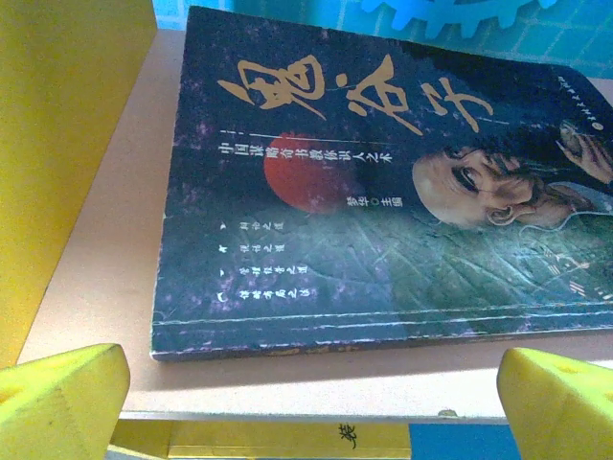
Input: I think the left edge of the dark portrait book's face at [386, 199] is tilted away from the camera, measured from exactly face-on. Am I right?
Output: no
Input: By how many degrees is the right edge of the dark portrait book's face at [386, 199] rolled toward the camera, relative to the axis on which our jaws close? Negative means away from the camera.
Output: -9
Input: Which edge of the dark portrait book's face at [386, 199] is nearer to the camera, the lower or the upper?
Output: the lower edge
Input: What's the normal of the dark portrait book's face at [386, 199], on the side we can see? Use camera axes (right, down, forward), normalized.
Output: (0.13, -0.52, -0.84)
